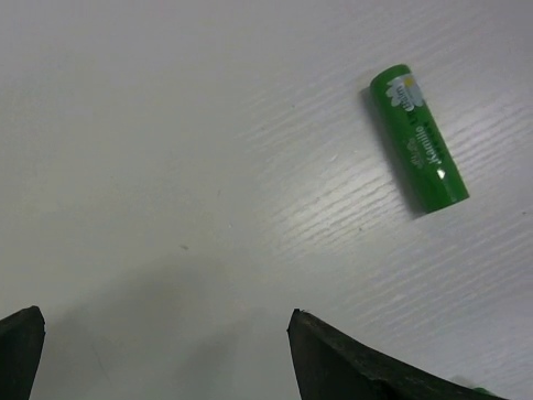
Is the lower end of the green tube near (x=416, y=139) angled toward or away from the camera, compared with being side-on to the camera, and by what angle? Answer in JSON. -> {"direction": "toward", "degrees": 4}
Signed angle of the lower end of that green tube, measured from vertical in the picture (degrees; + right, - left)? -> 25
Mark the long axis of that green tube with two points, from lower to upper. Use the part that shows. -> (x=447, y=206) and (x=385, y=71)
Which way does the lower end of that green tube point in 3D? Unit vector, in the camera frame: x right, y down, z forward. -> (0.41, 0.91, -0.09)
